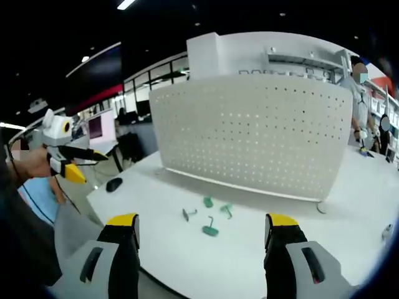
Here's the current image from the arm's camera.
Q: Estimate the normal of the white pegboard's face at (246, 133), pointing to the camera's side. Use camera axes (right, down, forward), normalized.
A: x=-0.51, y=0.38, z=-0.77
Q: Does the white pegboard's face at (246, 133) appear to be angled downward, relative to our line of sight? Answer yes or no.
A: Yes.
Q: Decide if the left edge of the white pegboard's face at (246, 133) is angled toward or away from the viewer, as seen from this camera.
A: Away.
